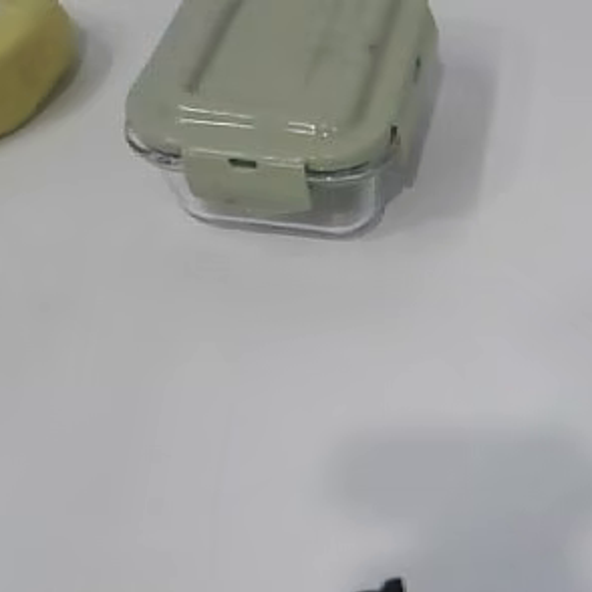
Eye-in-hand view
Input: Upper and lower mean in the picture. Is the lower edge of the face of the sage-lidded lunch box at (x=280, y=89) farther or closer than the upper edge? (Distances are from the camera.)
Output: closer
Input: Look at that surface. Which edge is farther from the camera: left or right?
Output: left
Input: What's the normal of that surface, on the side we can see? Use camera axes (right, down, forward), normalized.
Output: (-0.11, -0.68, -0.72)
